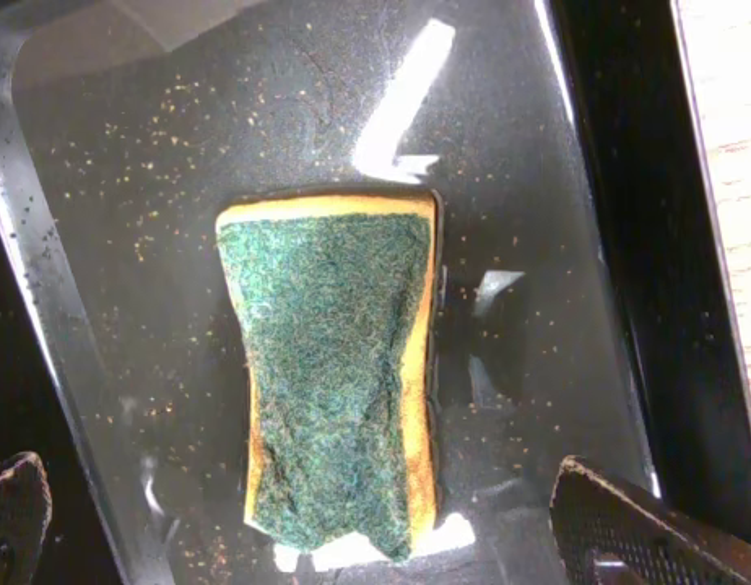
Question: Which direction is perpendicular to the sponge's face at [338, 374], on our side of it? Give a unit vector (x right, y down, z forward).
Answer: (0.05, 0.21, -0.98)

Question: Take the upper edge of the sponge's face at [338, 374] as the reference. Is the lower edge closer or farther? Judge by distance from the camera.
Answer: Farther.

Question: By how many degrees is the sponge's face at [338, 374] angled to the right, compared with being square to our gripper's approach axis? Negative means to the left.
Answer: -5

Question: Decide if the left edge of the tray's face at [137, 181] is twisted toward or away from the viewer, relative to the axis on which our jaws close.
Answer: Away.

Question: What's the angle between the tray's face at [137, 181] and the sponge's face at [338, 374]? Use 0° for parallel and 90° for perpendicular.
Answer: 5 deg.

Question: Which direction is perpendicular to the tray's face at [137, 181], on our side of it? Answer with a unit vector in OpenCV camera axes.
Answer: (-0.03, 0.17, -0.98)

